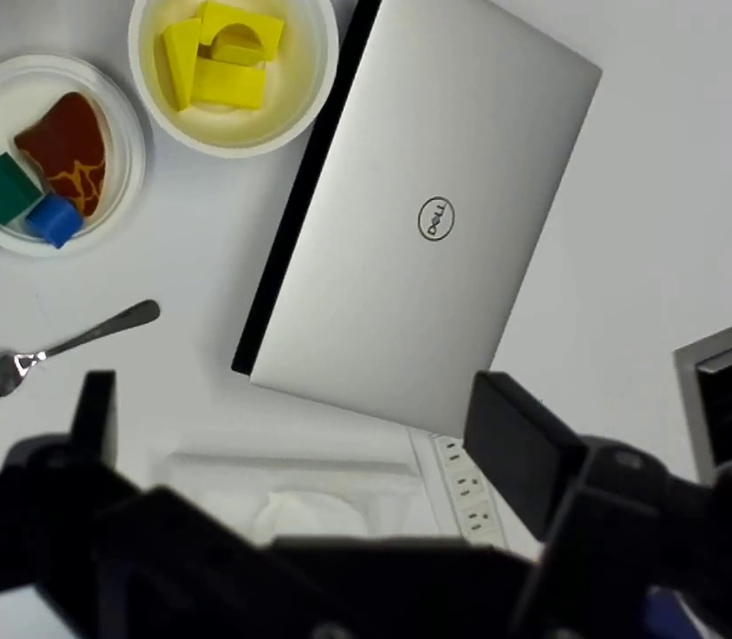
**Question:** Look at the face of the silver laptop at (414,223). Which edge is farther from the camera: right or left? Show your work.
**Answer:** Normal (right, down, forward): [0.47, 0.16, -0.87]
Result: right

